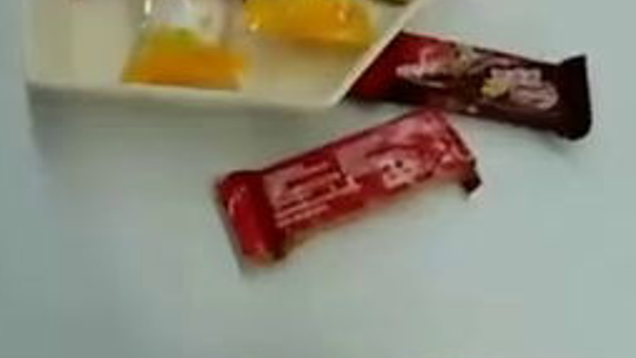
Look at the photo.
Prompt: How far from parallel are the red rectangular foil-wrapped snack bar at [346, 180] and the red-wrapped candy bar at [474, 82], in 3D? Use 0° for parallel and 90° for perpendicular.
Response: 34 degrees

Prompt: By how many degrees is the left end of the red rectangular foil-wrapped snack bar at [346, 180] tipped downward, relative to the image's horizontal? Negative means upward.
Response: 23

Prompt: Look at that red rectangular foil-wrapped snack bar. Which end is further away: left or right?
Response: Right

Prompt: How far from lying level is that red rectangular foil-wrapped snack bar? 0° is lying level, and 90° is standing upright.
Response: 1 degree

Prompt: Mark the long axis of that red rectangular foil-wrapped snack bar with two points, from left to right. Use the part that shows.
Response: [229, 230] and [462, 128]

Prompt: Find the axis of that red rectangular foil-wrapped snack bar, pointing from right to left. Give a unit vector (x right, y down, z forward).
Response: x=-0.91, y=0.39, z=-0.11

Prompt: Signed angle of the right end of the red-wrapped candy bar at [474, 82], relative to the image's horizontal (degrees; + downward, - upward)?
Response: 9

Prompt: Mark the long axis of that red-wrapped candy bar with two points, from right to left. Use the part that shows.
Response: [594, 103] and [353, 63]

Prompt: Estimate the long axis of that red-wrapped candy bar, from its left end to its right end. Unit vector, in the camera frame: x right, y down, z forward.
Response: x=0.98, y=0.15, z=-0.10

